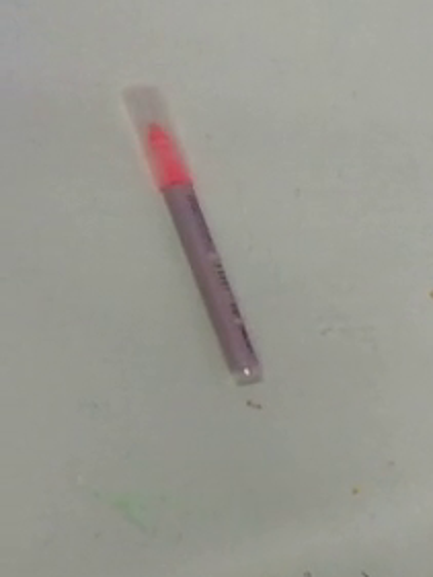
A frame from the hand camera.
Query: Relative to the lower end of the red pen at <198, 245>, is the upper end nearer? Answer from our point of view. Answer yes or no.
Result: No
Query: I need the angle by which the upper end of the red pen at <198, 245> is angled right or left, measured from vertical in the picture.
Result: 21 degrees left
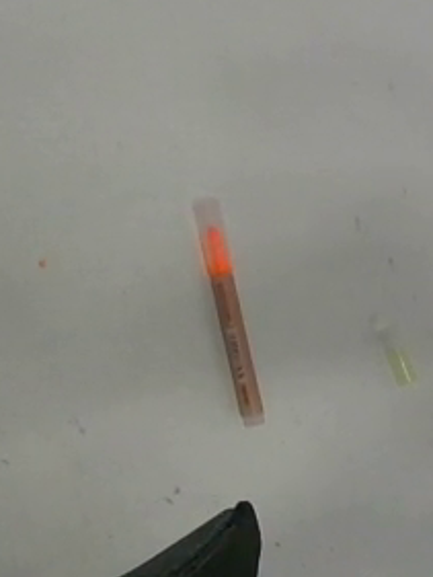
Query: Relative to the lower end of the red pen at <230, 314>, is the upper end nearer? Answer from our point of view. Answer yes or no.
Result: No
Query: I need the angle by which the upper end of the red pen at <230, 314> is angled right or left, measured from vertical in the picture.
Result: 13 degrees left
